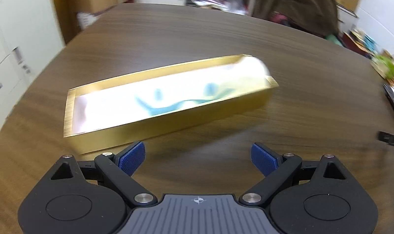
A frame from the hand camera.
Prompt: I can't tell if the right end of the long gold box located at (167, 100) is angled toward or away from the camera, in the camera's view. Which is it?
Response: Away from the camera.

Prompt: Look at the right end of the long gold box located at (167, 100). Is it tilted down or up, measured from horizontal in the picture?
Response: Up.

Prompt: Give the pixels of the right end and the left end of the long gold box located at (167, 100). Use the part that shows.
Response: (276, 76) and (60, 125)

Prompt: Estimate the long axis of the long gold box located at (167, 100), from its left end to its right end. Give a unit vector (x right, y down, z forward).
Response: (0.94, -0.24, 0.25)

